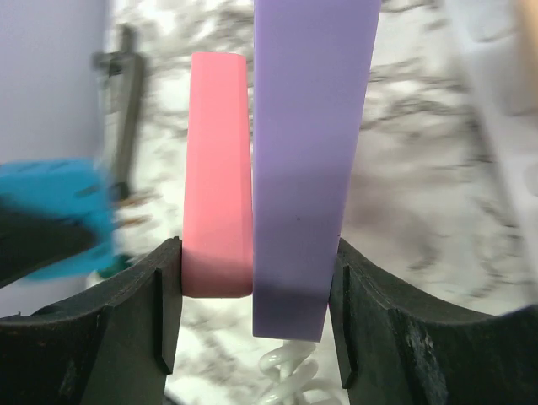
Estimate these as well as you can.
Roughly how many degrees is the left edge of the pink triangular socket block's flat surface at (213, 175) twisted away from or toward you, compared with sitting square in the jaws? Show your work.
Normal (right, down, forward): [0.09, -0.42, -0.90]
Line between the fingertips: [1.00, -0.01, -0.01]
Result: toward by 6 degrees

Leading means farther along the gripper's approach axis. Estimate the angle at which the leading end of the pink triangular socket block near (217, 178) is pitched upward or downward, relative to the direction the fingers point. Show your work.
Ends: upper (218, 52); lower (216, 297)
Axis, lower to upper (right, down, forward): [-0.06, -0.91, 0.42]
Fingers: [0.00, -0.76, 0.65]
Result: up by 16 degrees

